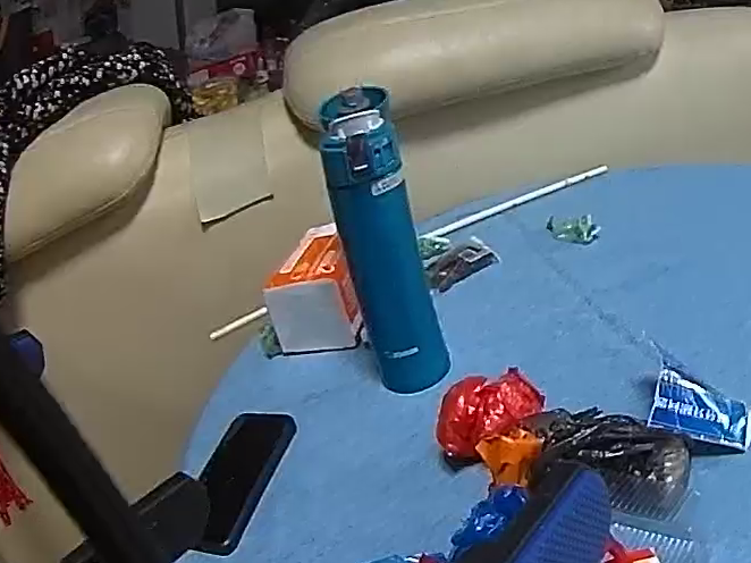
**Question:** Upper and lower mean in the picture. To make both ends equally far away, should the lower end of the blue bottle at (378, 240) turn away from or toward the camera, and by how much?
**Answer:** Turn it 22° toward the camera.

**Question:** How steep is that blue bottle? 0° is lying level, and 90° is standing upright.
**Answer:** 89°.

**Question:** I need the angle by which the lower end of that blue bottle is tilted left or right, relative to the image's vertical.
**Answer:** 14° right.

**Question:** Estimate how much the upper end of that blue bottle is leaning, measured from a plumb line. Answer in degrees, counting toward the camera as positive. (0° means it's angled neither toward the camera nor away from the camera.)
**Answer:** -1

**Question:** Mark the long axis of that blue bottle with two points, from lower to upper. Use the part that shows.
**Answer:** (423, 389) and (349, 87)

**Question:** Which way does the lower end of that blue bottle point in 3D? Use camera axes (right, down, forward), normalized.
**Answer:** (0.27, 0.87, 0.41)

